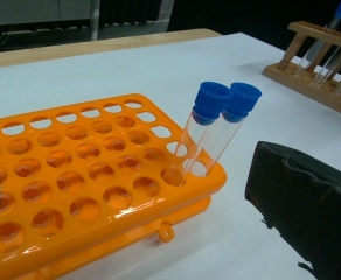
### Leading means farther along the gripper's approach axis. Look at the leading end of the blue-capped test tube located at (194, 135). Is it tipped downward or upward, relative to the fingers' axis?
down

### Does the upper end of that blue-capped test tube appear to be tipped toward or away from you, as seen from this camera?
toward

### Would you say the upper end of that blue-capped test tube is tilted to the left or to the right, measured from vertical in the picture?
right

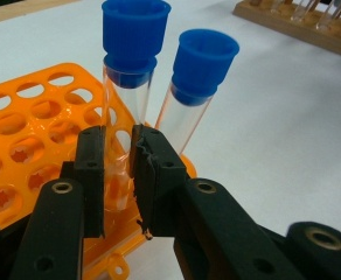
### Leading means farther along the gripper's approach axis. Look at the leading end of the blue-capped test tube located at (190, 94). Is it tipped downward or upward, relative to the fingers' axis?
down

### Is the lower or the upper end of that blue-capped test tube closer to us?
upper

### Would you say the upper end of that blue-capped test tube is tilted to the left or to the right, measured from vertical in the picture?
right

